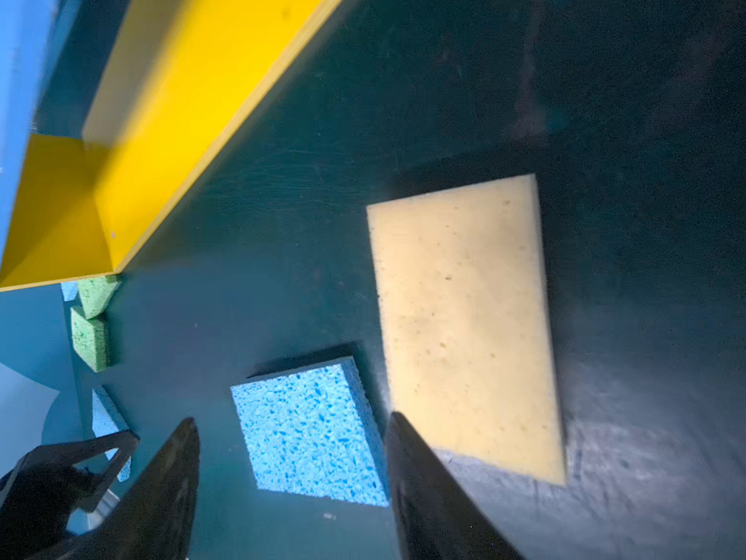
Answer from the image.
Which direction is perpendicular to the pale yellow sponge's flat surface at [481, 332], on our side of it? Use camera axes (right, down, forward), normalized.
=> (-0.51, 0.17, -0.84)
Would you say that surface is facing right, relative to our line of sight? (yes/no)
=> No.
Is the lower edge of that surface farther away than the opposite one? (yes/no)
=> Yes.
